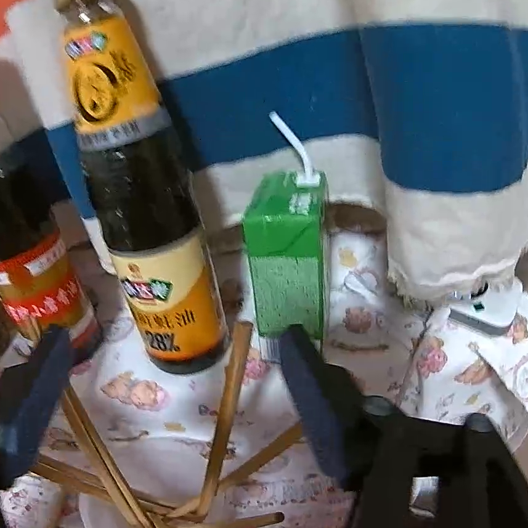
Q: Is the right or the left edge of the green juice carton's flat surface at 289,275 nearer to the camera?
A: Right
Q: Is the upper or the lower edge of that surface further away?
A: Lower
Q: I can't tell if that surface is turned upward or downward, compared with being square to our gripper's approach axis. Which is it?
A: Down
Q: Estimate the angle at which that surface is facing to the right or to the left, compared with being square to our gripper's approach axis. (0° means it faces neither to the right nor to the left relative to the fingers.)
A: 22° left
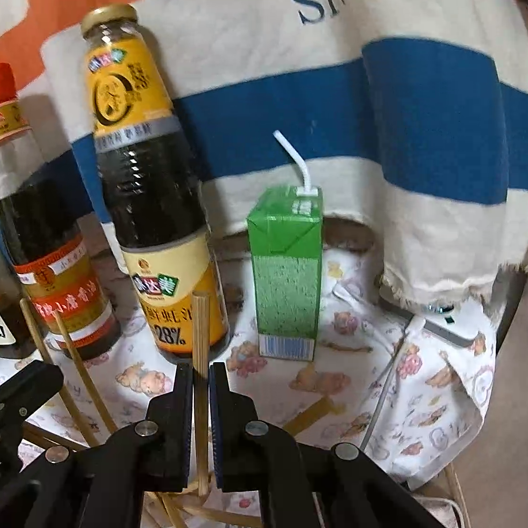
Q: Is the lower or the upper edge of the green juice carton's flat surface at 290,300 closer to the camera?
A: Upper
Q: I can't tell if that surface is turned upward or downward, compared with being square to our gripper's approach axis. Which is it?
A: Down
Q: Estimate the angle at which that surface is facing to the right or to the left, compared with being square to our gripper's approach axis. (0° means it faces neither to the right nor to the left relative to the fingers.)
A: 22° left
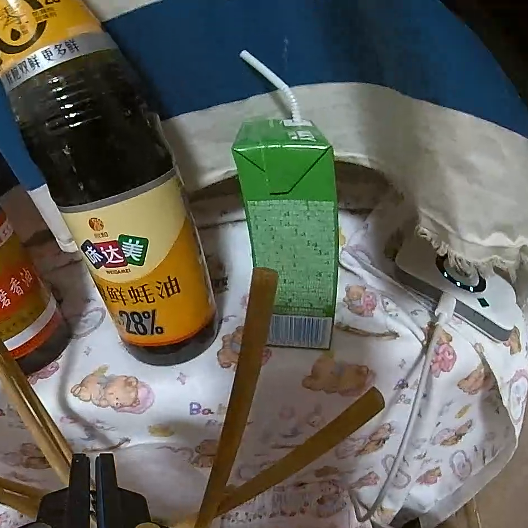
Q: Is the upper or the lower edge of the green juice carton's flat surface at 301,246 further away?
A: Lower
